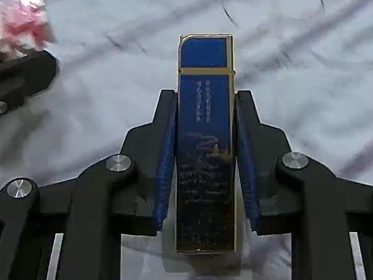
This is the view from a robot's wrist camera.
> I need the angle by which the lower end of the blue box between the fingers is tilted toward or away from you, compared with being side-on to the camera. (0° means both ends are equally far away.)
4 degrees toward
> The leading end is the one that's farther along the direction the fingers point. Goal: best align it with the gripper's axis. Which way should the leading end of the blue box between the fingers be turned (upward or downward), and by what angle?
turn it 49 degrees down
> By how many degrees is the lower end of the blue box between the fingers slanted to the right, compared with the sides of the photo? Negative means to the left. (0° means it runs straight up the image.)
0
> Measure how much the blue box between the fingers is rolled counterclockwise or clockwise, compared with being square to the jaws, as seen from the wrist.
0 degrees
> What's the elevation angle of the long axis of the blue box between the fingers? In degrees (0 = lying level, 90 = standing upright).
21 degrees
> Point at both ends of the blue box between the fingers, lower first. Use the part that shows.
column 205, row 253 and column 205, row 34
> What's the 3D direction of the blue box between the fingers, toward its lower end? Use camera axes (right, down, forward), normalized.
x=-0.01, y=1.00, z=-0.08
